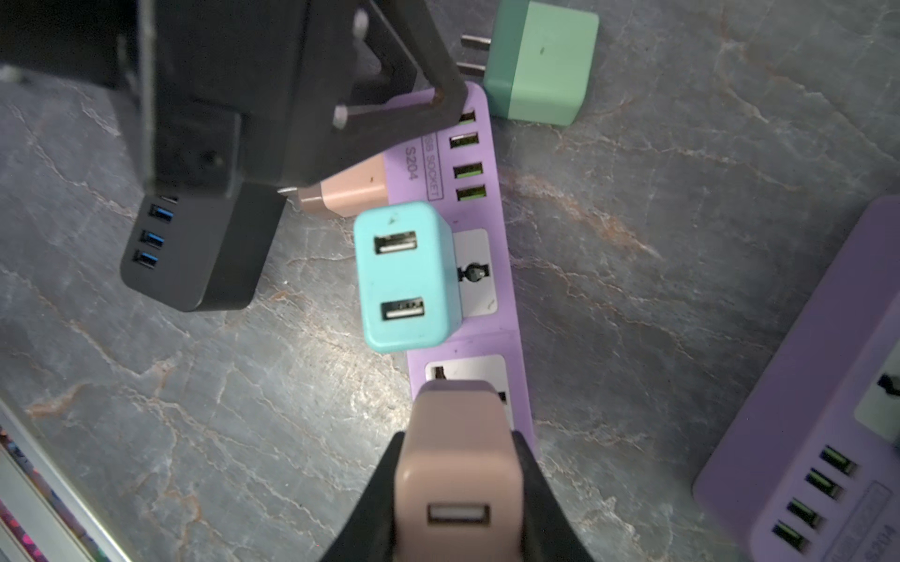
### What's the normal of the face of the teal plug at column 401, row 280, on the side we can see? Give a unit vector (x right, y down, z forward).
(-0.08, 0.00, -1.00)

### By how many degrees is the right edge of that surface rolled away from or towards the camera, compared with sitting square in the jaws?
4 deg towards the camera

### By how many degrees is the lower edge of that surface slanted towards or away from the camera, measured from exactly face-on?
0 deg

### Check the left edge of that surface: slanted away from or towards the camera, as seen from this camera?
away from the camera

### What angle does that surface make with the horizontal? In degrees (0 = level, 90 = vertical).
3 deg

